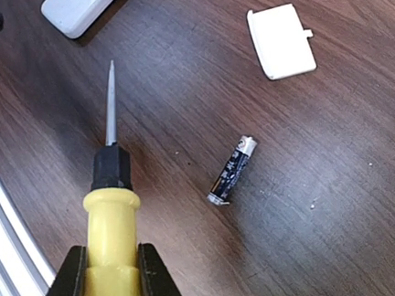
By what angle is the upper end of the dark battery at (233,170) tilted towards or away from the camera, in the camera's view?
3 degrees away
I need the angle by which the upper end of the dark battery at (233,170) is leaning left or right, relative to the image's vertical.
30 degrees right
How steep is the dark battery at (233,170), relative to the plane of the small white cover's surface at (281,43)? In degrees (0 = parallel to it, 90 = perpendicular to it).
1 degree
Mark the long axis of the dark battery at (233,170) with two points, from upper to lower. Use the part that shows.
(251,137) and (213,203)
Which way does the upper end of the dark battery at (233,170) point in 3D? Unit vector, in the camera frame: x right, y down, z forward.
[0.51, -0.86, 0.06]
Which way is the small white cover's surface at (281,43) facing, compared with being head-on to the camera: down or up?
up
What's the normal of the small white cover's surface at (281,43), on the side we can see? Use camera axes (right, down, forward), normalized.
[-0.15, -0.17, -0.97]
